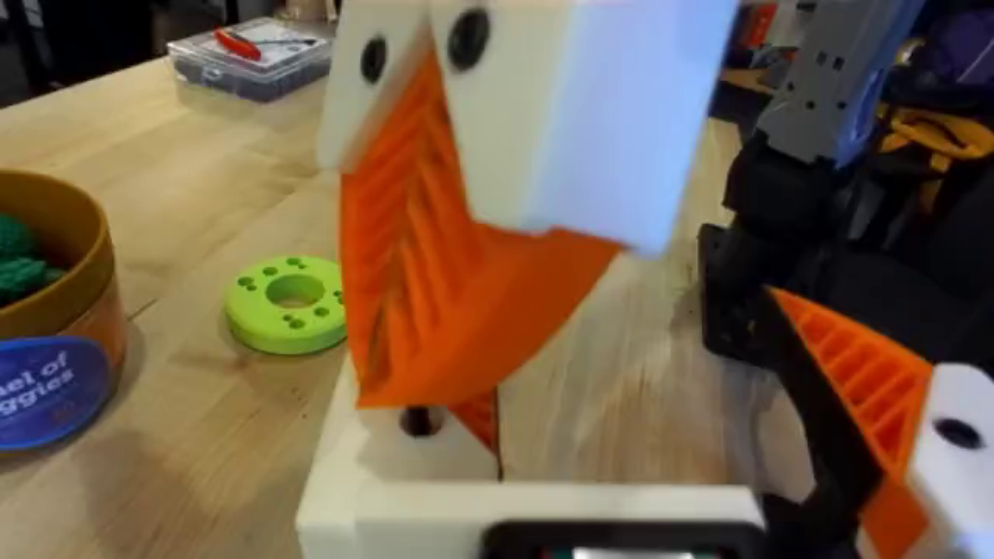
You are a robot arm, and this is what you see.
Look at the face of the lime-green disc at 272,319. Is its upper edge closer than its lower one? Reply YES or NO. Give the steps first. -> Normal (right, down, forward): [0.15, -0.79, -0.60]
Result: NO
